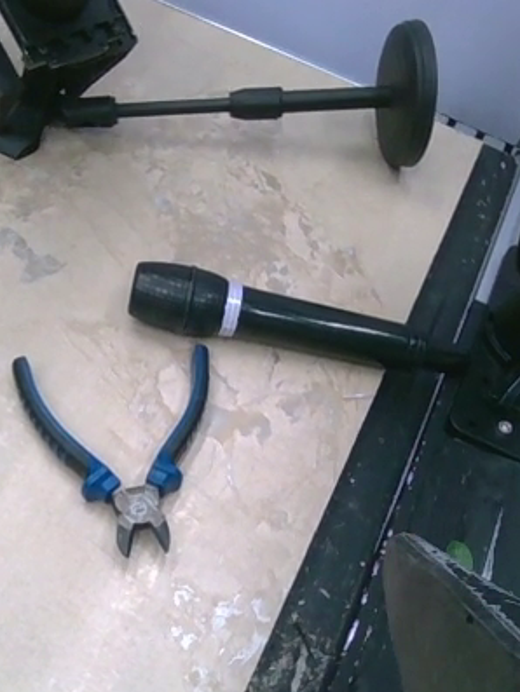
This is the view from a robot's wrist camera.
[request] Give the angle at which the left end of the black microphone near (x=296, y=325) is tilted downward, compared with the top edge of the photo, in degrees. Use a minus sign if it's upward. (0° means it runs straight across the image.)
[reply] -13
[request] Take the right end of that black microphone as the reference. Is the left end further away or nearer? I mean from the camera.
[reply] nearer
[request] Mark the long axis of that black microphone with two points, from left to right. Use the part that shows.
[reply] (x=132, y=287) and (x=465, y=365)
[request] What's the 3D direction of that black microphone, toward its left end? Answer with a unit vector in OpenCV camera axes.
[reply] [-0.96, -0.22, -0.19]
